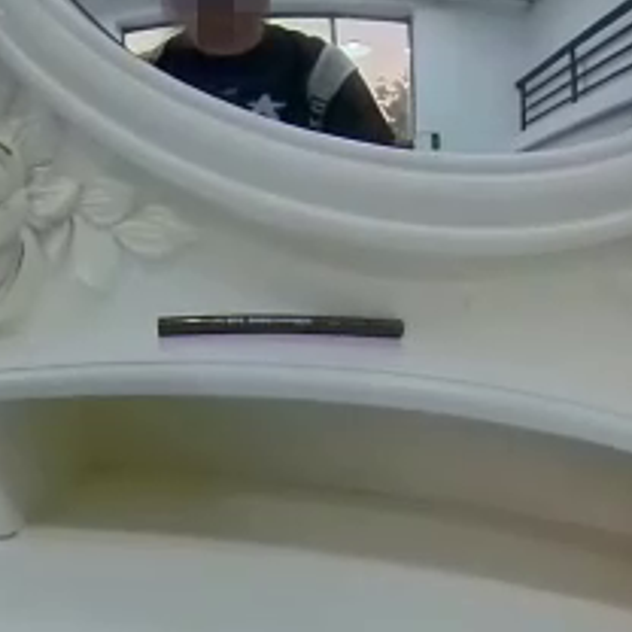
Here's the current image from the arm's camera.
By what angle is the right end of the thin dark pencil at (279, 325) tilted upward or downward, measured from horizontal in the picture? down by 1°
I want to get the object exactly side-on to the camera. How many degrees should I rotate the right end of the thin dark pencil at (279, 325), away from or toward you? turn it toward me by 13°
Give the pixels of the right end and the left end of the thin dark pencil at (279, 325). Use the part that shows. (402, 332) and (159, 326)
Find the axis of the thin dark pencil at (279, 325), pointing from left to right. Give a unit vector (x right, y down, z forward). [0.96, 0.05, 0.29]
